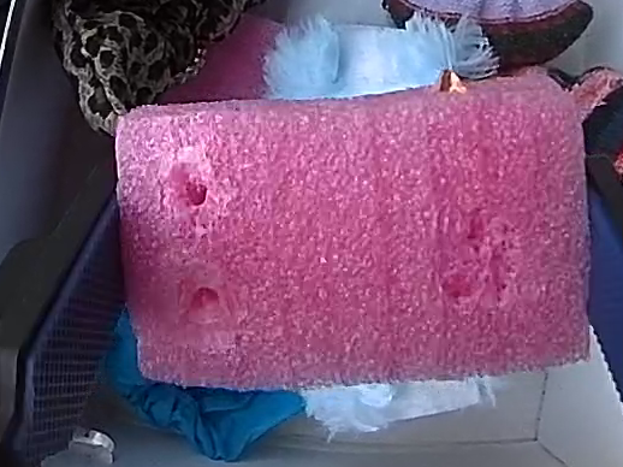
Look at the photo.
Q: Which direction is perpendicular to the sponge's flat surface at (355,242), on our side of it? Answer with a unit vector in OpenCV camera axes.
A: (-0.04, 0.22, -0.98)
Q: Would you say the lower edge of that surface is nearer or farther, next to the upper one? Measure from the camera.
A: farther
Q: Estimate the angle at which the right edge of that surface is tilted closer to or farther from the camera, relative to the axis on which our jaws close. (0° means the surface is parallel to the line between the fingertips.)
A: 0°
